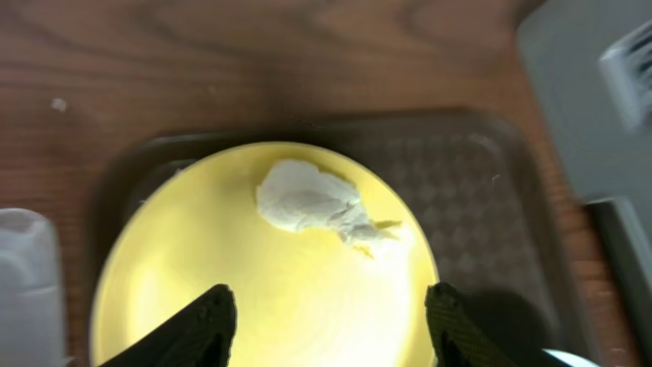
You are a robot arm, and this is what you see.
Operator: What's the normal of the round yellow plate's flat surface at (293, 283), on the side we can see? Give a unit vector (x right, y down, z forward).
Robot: x=0.19, y=-0.21, z=-0.96
